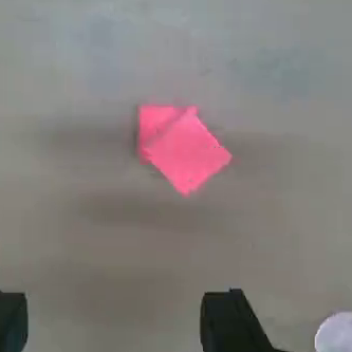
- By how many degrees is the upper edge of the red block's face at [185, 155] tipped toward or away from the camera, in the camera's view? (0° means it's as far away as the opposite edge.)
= Toward the camera by 12°
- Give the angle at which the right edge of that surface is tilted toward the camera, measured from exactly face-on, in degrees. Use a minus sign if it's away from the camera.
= -6
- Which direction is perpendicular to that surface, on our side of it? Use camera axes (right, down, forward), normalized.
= (0.08, 0.25, -0.97)
